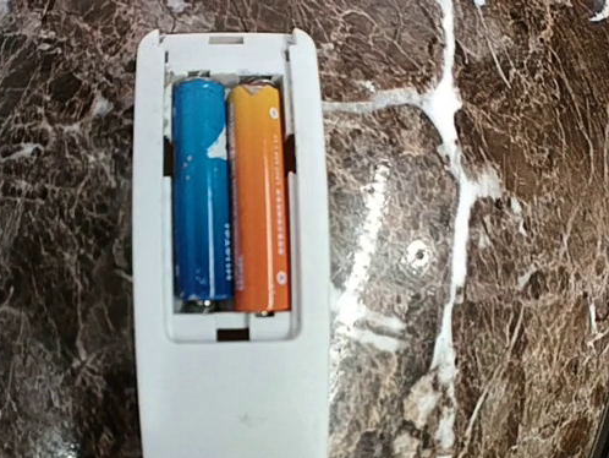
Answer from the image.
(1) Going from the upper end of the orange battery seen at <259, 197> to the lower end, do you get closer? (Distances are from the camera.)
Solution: Yes
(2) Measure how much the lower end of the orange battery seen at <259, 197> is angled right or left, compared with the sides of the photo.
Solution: Right by 2°
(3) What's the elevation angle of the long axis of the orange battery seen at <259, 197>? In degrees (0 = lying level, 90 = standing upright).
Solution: 0°
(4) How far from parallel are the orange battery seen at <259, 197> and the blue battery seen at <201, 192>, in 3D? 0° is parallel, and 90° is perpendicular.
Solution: 2°
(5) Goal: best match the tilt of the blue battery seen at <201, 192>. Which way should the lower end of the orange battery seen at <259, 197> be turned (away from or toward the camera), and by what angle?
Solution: 0°
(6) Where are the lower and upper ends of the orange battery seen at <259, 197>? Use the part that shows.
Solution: <262, 313> and <254, 82>
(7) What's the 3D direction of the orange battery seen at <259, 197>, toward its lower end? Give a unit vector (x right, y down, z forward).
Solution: x=0.03, y=0.99, z=-0.12
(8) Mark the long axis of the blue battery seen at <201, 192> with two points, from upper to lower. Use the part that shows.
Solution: <197, 78> and <207, 305>
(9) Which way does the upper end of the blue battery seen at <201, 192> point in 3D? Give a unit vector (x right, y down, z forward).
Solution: x=-0.06, y=-0.99, z=0.12
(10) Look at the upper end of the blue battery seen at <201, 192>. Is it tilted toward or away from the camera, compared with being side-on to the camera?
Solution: Away
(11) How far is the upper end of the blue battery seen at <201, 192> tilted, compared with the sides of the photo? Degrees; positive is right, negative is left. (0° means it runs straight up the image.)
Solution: -3
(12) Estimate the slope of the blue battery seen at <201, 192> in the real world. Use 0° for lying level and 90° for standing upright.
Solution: 0°
